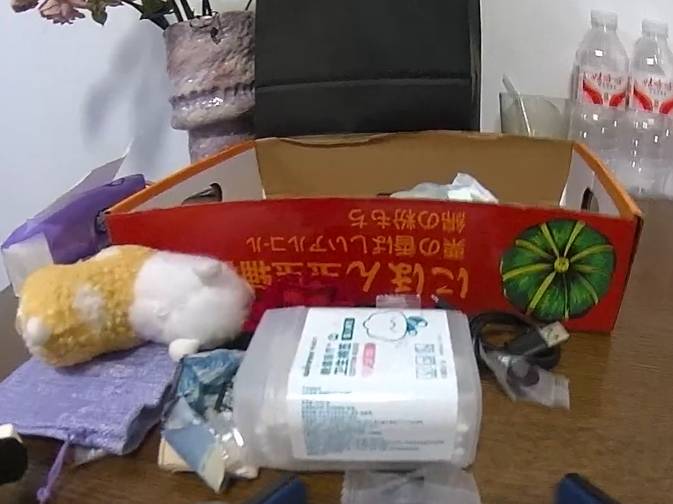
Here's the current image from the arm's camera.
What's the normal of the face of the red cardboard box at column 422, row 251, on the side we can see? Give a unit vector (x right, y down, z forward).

(-0.32, 0.42, -0.85)

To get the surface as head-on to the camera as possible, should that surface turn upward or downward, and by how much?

turn it up by 25 degrees

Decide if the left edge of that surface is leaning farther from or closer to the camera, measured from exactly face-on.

farther

